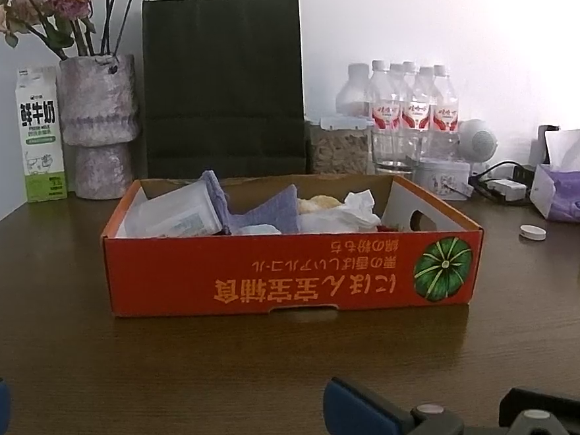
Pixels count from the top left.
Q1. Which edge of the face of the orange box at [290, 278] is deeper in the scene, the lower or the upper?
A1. lower

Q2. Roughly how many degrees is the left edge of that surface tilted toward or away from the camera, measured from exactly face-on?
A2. 10 degrees toward

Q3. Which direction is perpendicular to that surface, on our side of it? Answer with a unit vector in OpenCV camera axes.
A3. [0.17, 0.34, -0.93]

